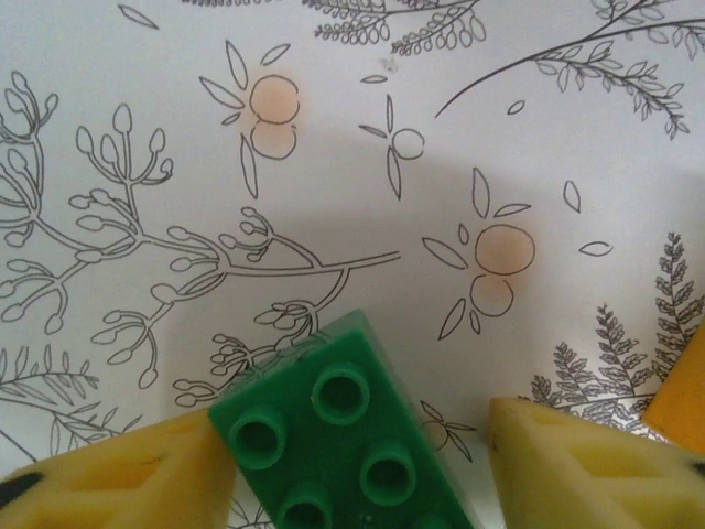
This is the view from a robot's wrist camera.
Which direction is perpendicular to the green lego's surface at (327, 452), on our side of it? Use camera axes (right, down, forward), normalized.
(-0.03, 0.09, -1.00)
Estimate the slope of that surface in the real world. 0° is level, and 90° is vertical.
1 degree
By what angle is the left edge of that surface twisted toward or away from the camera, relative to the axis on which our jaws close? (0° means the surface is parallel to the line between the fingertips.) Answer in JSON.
{"direction": "away", "degrees": 1}
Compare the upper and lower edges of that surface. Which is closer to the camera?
upper
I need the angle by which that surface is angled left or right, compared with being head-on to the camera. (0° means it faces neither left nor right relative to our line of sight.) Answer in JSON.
{"direction": "left", "degrees": 5}
